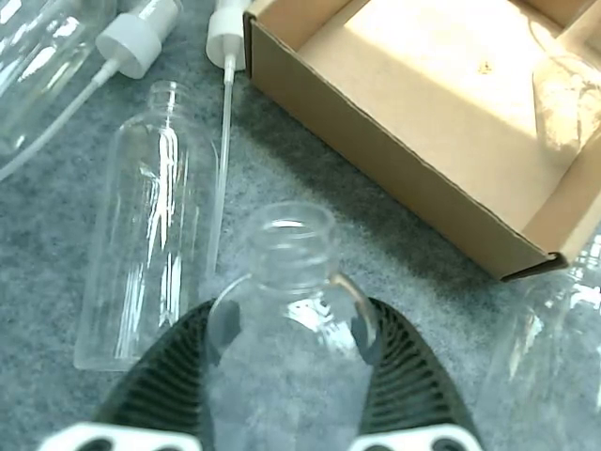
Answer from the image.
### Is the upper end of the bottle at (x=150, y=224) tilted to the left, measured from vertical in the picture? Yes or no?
no

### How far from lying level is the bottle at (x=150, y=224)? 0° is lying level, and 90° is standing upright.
0 deg

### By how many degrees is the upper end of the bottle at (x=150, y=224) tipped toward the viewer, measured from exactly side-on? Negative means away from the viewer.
-18

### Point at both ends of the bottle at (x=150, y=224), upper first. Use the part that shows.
(x=175, y=83) and (x=122, y=371)

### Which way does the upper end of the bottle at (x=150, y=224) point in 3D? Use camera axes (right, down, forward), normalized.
[0.06, -0.95, 0.32]

